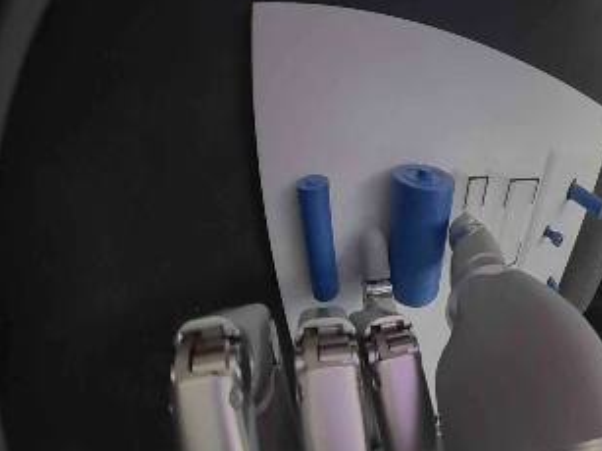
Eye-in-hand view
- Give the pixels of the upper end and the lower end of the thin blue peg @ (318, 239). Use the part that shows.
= (311, 175) and (327, 302)
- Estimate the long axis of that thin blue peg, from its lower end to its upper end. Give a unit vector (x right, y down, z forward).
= (-0.16, -0.89, -0.43)
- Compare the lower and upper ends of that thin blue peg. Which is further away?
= lower
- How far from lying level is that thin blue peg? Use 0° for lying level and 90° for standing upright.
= 1 deg
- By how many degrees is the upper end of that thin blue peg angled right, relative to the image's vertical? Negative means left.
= -7
